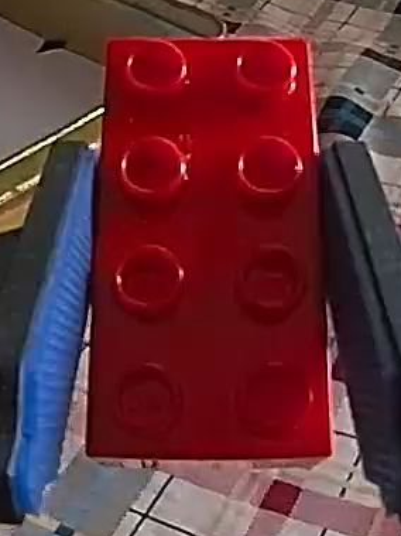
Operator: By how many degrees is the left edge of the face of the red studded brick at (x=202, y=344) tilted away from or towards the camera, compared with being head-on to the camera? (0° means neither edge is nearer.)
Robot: 4 degrees away from the camera
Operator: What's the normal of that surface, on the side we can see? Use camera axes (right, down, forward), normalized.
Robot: [-0.07, -0.08, -0.99]
